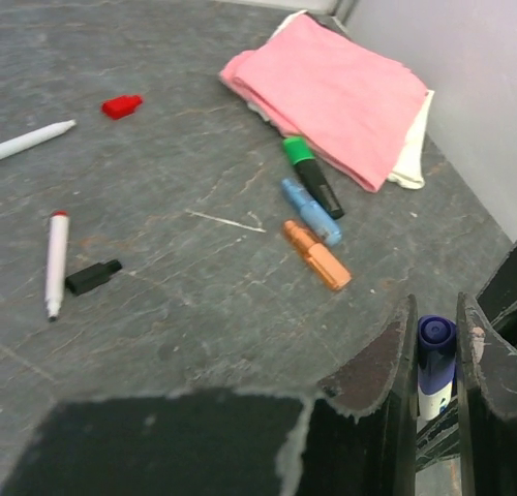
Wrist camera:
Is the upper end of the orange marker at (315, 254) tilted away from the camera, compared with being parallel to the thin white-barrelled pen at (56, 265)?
No
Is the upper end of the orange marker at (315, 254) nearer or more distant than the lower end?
More distant
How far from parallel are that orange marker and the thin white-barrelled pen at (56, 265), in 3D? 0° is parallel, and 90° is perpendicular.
33°
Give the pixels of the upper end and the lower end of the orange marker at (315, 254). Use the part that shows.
(285, 222) and (345, 284)
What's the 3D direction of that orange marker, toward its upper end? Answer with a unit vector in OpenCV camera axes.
[-0.64, -0.71, 0.30]
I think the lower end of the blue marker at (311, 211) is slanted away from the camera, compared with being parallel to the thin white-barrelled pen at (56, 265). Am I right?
Yes
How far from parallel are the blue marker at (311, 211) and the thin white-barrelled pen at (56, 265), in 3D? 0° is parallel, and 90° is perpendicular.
26°
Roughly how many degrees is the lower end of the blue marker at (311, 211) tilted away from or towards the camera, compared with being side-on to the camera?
Towards by 24°
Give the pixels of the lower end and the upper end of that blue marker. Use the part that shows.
(337, 243) and (283, 179)
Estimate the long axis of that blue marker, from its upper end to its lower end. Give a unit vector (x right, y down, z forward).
[0.54, 0.73, -0.41]
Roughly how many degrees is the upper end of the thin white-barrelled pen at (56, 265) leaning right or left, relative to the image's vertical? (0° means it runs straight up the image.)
Right by 4°
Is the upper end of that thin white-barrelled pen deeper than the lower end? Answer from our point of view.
Yes
